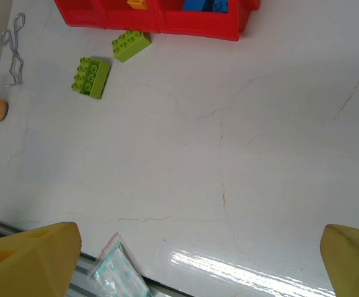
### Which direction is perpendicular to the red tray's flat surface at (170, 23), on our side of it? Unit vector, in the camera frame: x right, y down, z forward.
x=-0.60, y=0.61, z=-0.52

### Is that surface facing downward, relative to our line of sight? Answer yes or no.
yes

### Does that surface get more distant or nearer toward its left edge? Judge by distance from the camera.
more distant

